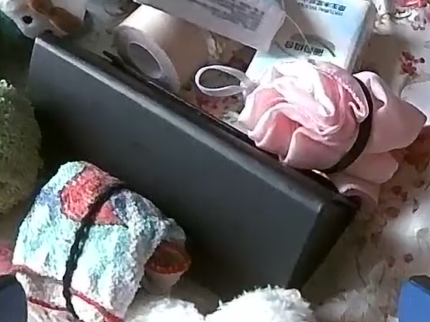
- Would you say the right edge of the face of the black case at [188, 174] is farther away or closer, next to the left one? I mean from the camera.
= closer
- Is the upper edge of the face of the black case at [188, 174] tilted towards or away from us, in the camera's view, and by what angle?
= 10° towards
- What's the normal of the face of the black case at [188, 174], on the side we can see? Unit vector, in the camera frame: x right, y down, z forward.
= [-0.50, 0.13, -0.86]
